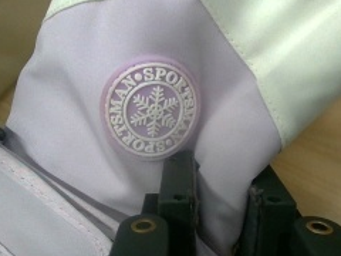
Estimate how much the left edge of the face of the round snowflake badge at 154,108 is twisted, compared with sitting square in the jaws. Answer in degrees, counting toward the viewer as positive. 8
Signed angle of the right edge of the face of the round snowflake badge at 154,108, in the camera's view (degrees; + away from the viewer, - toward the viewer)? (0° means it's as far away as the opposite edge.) 3
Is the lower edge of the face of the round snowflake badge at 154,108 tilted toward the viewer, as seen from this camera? No
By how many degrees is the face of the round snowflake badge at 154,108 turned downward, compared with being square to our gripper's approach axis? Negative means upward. 7
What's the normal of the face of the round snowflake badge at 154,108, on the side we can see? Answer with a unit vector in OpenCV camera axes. x=0.11, y=0.29, z=-0.95
